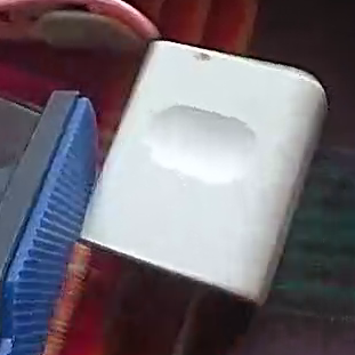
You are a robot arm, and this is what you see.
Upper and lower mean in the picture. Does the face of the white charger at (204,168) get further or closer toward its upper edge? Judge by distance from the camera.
further
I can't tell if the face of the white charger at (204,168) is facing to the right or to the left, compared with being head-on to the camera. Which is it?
left
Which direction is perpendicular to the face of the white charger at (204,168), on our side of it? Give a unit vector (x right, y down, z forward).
(-0.22, -0.21, -0.95)
